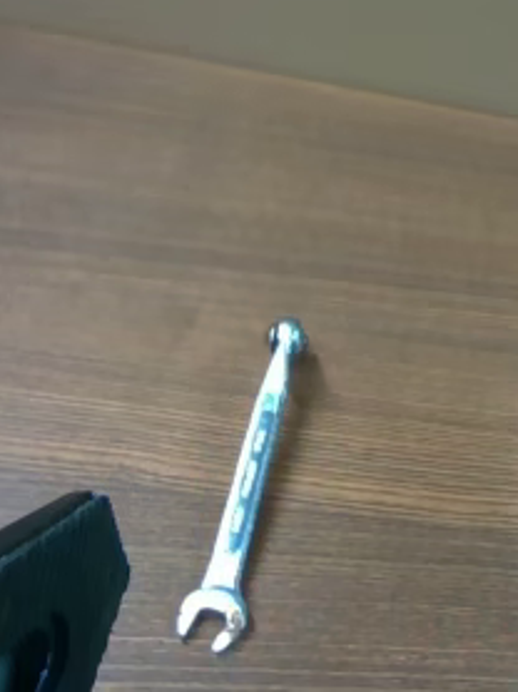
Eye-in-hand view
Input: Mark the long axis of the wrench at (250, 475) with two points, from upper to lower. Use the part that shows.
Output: (292, 319) and (204, 651)
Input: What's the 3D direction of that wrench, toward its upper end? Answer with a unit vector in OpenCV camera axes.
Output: x=0.19, y=-0.71, z=0.68
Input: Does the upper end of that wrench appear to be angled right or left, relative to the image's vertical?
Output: right
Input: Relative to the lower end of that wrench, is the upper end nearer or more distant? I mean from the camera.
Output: more distant
